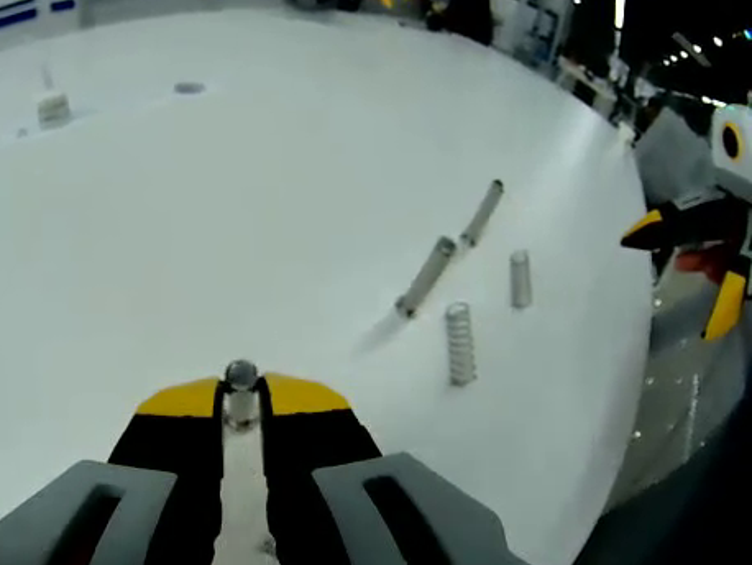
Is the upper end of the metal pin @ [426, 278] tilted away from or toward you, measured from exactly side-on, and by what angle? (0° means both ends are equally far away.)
Toward by 43°.
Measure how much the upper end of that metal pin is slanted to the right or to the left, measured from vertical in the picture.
Right by 33°.
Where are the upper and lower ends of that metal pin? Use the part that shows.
[450, 240] and [400, 315]
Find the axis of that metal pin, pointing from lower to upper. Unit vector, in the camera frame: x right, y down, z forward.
(0.32, -0.60, -0.73)
